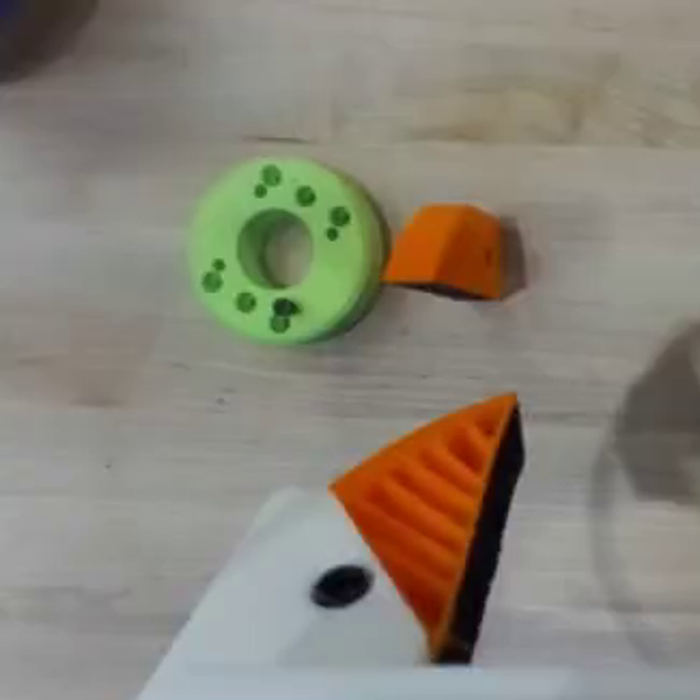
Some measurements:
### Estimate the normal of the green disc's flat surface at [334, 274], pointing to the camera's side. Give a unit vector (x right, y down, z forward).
[-0.44, -0.03, -0.90]

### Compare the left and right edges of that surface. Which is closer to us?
Right

